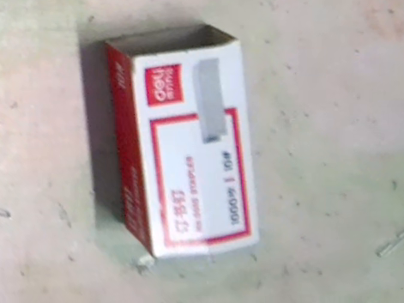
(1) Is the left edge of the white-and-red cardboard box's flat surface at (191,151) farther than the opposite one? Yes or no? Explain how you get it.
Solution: Normal (right, down, forward): [0.62, 0.38, -0.69]
Result: no
